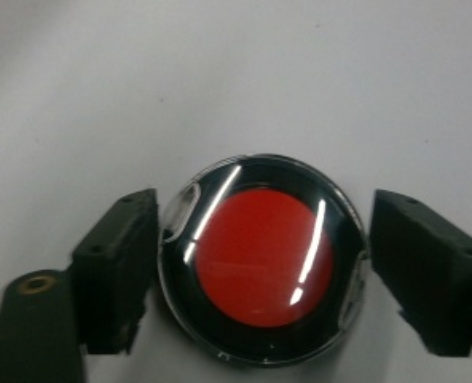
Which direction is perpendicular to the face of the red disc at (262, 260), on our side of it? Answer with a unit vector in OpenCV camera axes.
x=0.09, y=-0.35, z=-0.93
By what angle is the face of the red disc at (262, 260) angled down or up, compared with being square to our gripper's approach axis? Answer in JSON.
{"direction": "up", "degrees": 38}
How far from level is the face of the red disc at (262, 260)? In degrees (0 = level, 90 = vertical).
2 deg
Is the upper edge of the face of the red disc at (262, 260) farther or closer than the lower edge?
Farther
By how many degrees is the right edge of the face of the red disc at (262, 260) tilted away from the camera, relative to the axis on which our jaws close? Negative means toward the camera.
5
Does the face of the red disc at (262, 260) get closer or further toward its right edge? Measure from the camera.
Further
